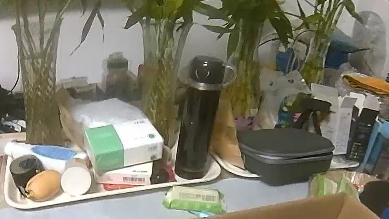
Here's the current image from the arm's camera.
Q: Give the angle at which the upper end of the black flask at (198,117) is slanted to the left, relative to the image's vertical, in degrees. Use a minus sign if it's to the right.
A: -10
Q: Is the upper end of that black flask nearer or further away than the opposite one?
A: nearer
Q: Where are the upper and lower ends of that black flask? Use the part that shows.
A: (209,56) and (187,179)
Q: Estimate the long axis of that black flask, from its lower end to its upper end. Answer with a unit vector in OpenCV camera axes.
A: [0.15, -0.93, -0.34]
